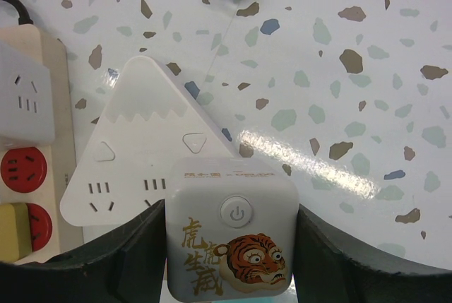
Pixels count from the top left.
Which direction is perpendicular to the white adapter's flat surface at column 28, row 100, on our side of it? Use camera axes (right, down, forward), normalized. (0.99, -0.12, -0.06)
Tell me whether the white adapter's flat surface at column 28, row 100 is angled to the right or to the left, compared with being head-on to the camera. Right.
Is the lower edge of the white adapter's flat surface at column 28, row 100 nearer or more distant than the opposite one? Nearer.
